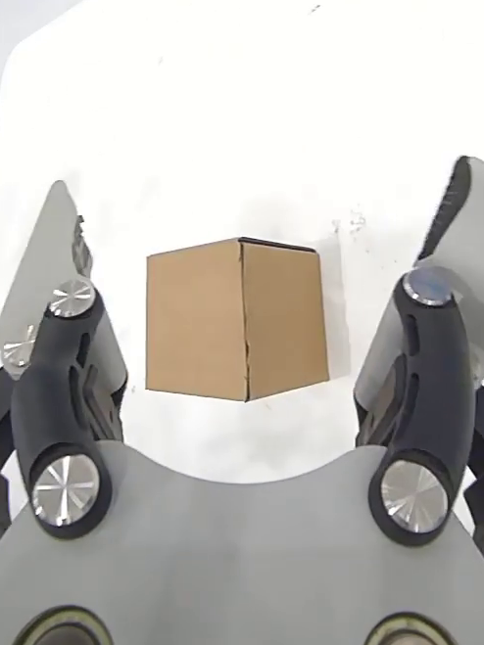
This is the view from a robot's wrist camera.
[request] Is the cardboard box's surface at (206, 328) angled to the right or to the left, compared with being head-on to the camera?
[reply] To the left.
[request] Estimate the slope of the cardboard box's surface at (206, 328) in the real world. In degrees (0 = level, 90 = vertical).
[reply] 1°.
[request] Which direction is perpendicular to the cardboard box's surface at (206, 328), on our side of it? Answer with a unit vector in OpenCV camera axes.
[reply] (-0.65, 0.06, -0.76)
